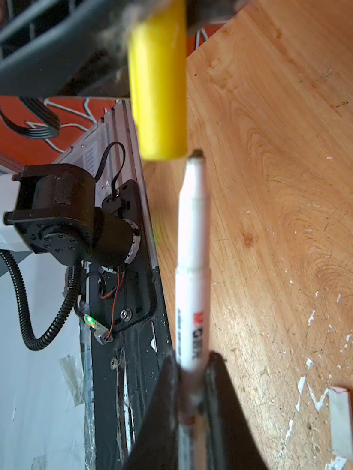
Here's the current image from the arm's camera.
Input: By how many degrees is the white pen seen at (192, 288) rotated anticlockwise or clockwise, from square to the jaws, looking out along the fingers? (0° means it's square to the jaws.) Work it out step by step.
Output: Ends: upper (196, 149); lower (187, 468)
Axis, lower to upper (right, down, forward): (0.02, -0.96, -0.26)
Fingers: (0.04, -0.53, 0.84)
Result: 2 deg clockwise
